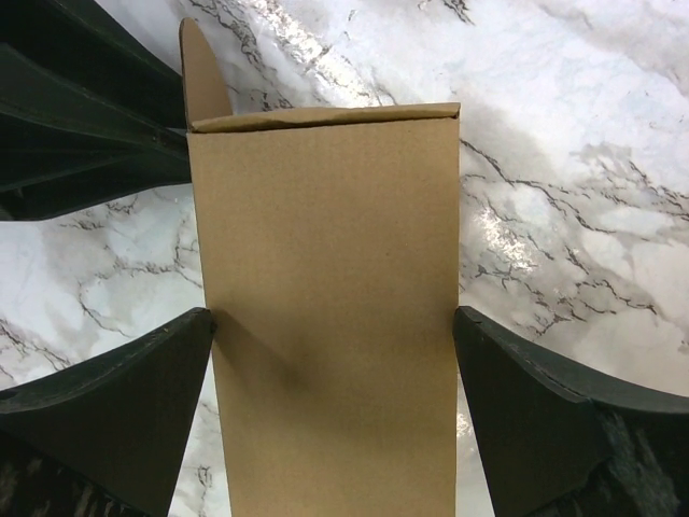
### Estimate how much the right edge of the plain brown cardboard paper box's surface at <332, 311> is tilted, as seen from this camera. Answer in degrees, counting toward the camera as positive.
5

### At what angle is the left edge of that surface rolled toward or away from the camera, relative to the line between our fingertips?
3 degrees away from the camera.

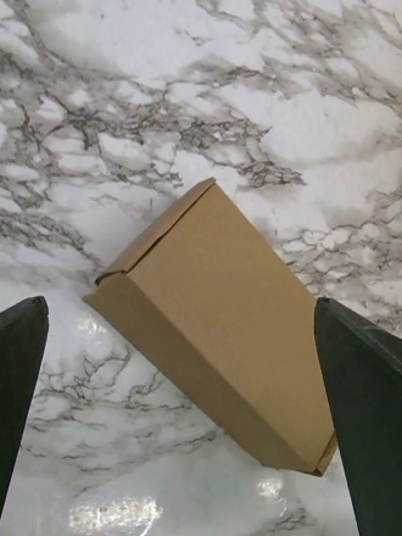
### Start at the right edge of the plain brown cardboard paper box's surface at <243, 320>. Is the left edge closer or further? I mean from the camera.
Closer.

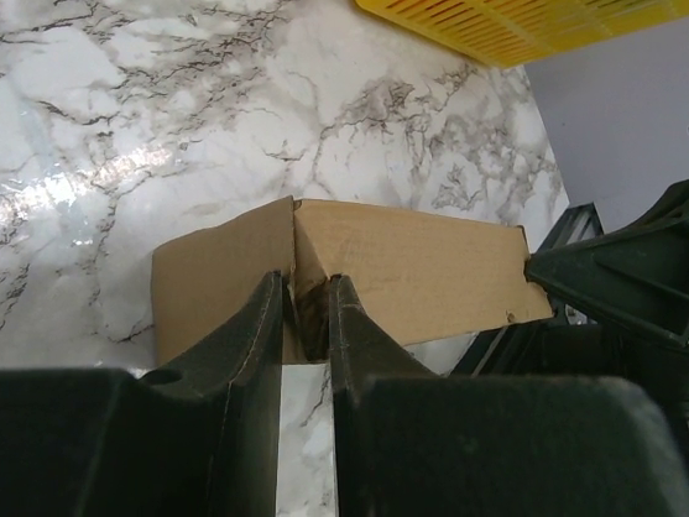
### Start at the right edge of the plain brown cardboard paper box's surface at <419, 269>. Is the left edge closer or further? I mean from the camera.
Closer.

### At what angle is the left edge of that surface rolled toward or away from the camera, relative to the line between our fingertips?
45 degrees toward the camera.

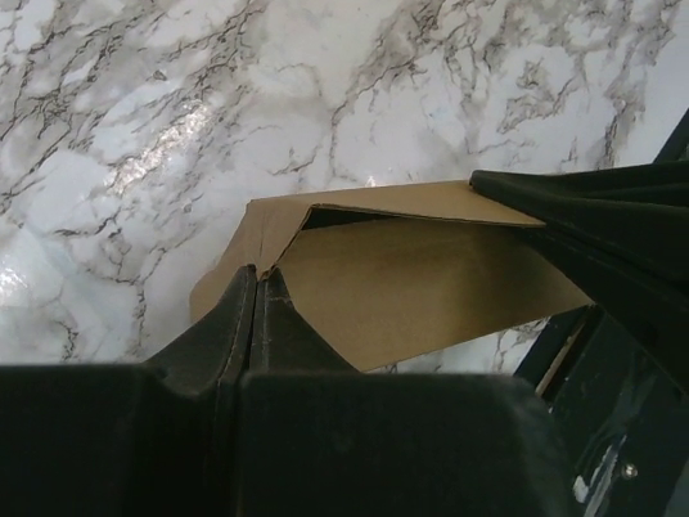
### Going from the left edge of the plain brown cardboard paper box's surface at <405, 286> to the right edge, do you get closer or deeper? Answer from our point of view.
Deeper.

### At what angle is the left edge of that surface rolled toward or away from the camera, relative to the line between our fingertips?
21 degrees toward the camera.

